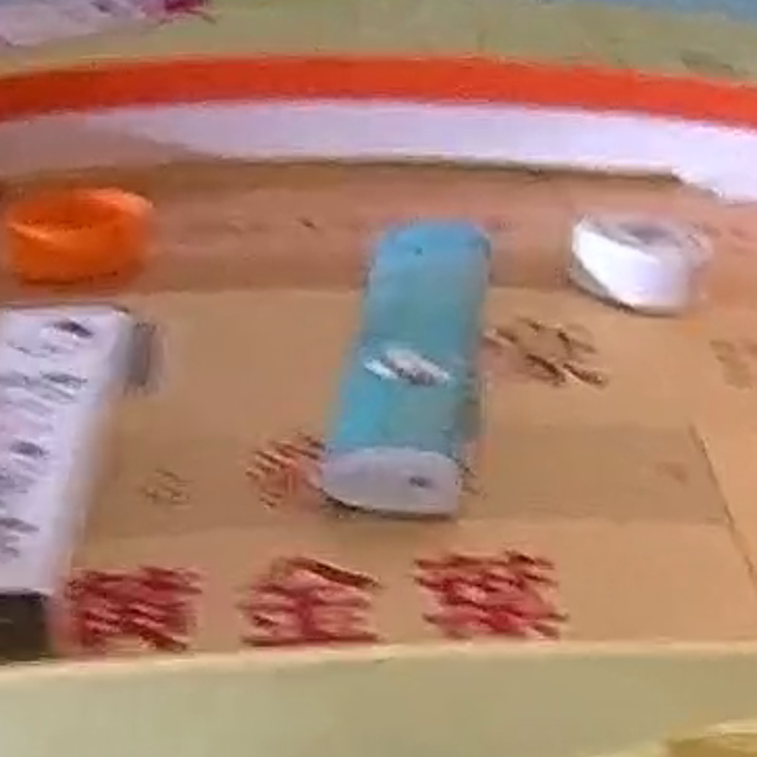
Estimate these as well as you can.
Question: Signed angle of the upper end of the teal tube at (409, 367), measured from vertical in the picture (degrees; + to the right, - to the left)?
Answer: 9

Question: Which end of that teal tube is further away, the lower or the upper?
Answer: Upper

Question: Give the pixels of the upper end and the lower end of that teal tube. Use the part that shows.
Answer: (433, 218) and (387, 516)

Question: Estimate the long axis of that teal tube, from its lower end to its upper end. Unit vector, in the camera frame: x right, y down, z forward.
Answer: x=0.10, y=-0.57, z=0.82

